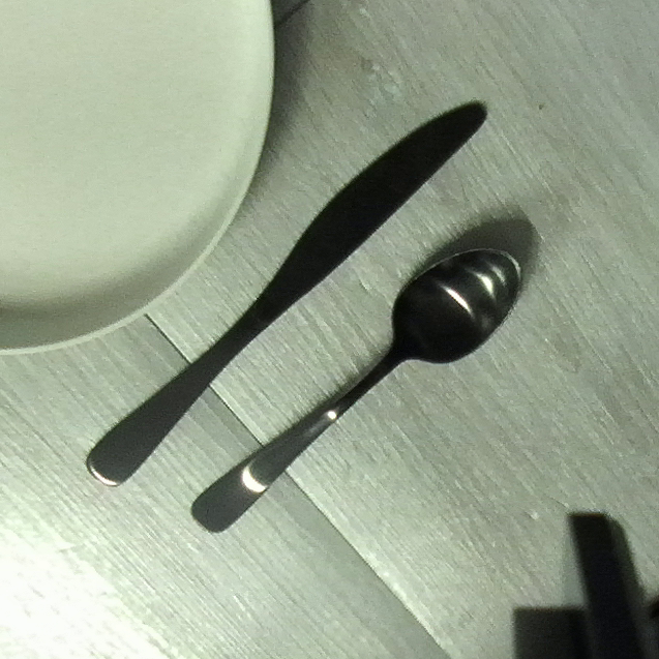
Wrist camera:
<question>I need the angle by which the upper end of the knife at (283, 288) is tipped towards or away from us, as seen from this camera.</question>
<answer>Towards by 14°</answer>
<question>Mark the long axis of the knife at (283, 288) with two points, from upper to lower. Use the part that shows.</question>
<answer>(474, 95) and (96, 478)</answer>
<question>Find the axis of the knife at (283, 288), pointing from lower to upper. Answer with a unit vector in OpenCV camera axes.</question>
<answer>(0.70, -0.68, -0.23)</answer>
